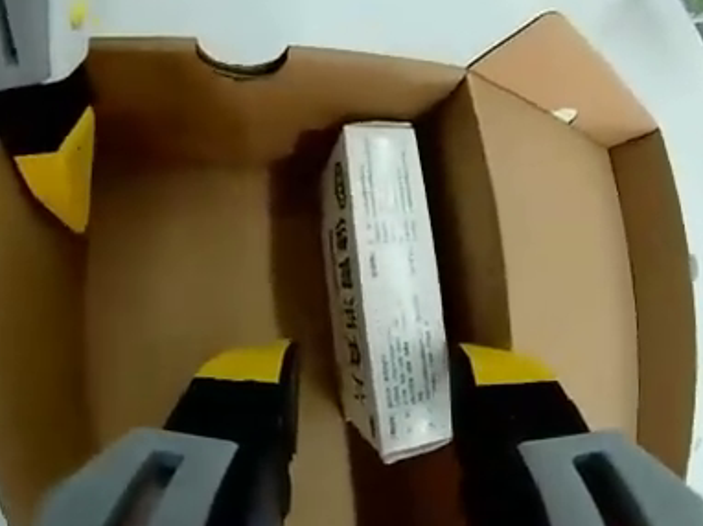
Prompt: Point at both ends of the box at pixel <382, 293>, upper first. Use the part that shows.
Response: <363, 123> and <400, 461>

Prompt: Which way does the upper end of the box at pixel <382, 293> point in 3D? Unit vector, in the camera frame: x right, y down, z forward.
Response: (-0.10, -0.99, 0.09)

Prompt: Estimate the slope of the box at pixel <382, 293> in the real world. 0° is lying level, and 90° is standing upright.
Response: 1 deg

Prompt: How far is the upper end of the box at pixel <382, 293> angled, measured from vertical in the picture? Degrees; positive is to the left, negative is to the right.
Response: 6

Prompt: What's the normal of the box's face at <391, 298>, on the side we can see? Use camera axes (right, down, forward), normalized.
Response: (0.22, -0.13, -0.97)

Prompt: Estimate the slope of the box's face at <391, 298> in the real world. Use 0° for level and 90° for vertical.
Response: 5 deg

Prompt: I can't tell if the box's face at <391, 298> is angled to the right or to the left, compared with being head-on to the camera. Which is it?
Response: right

